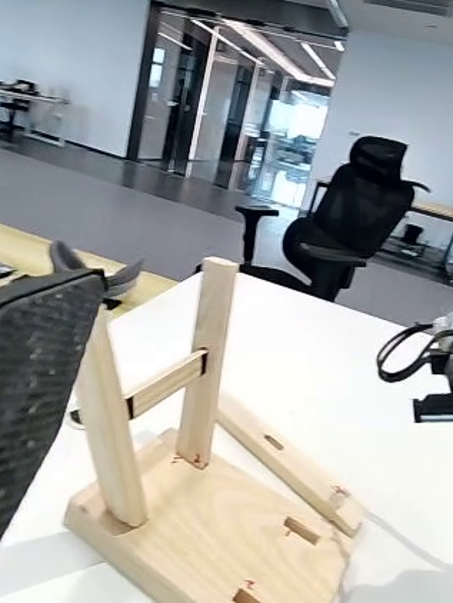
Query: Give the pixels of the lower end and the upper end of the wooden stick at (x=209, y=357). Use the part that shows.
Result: (x=193, y=467) and (x=223, y=259)
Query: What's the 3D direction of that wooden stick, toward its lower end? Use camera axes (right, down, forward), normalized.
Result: (-0.13, 0.94, 0.31)
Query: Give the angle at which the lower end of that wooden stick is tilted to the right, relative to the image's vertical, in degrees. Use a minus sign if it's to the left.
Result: -8
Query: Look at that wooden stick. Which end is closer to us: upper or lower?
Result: Upper.
